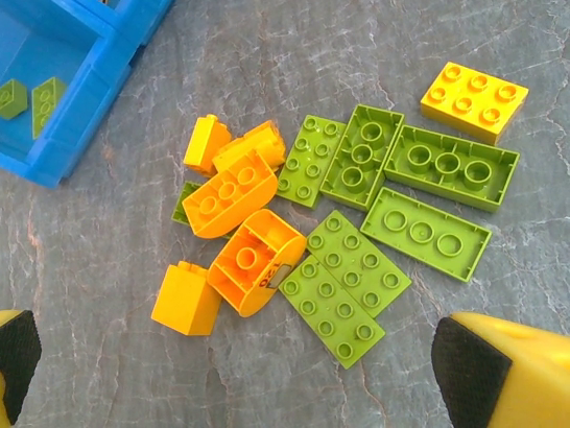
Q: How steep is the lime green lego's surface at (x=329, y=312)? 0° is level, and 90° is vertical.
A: 2°
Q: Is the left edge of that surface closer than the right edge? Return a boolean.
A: false
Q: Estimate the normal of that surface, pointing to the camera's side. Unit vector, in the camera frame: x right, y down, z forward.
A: [-0.28, -0.23, -0.93]
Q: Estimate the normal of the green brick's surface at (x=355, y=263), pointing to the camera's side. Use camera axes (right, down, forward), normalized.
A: [-0.31, -0.21, -0.93]
